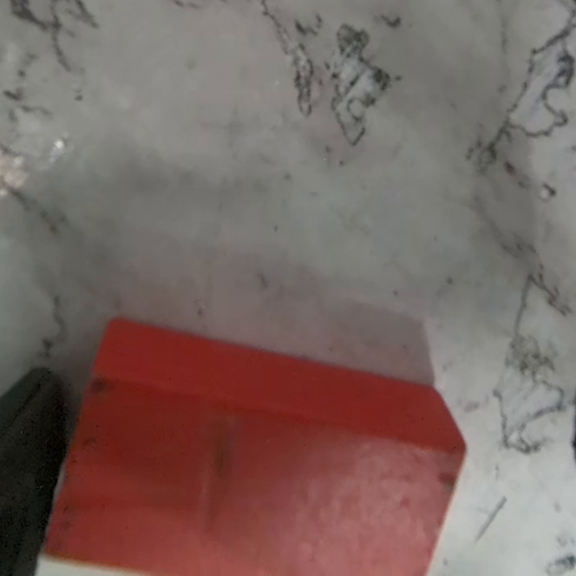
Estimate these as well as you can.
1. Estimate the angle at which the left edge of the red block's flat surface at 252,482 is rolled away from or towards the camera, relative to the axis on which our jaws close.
8 degrees towards the camera
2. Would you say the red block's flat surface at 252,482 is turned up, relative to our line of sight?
nope
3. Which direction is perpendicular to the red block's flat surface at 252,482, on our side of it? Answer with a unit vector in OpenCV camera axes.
x=0.11, y=0.41, z=-0.90
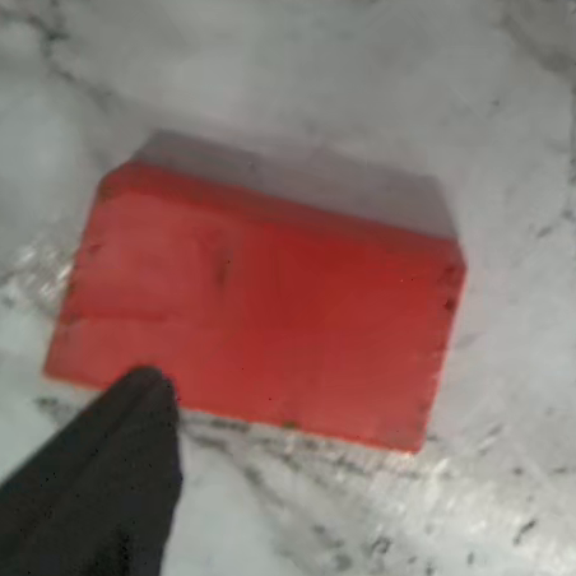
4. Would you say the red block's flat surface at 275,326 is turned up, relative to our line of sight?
nope
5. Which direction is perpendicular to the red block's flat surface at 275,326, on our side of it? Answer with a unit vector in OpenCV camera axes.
x=-0.09, y=0.28, z=-0.96
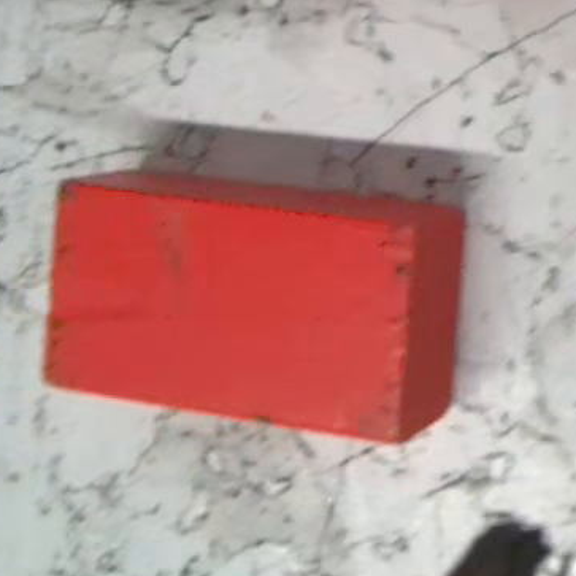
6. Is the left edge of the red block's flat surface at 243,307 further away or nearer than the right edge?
further away
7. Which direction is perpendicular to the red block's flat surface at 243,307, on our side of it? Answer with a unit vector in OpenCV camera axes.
x=-0.61, y=0.18, z=-0.77
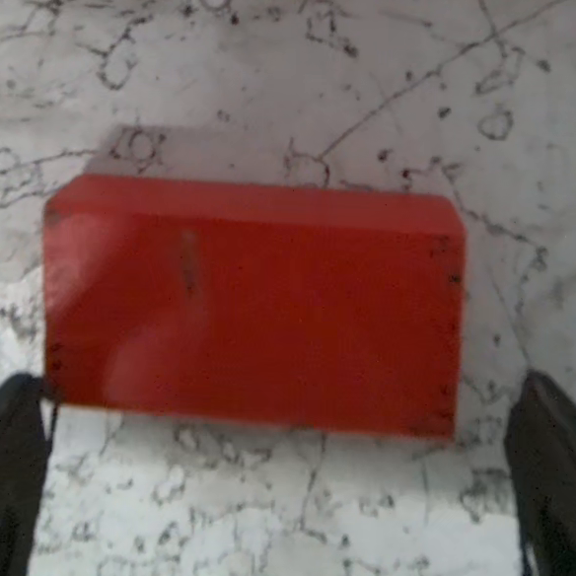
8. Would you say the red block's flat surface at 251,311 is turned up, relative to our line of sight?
nope
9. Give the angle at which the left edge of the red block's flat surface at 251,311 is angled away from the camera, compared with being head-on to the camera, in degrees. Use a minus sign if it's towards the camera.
8
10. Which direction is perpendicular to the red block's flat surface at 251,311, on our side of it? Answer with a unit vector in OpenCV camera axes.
x=-0.07, y=0.42, z=-0.91
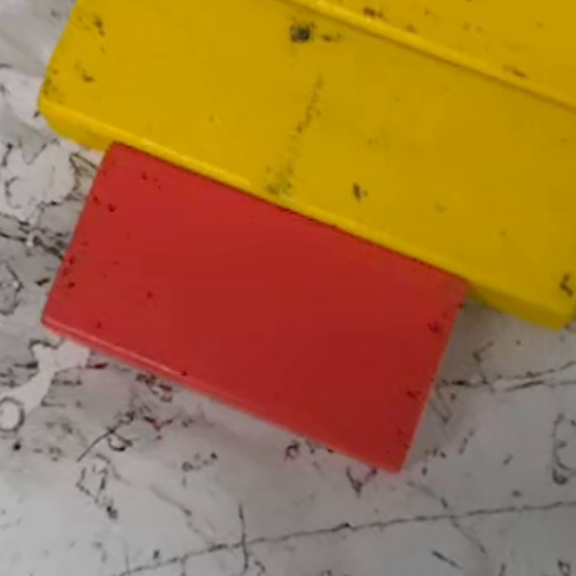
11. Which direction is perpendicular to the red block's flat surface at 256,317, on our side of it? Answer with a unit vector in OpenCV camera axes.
x=-0.05, y=-0.20, z=-0.98
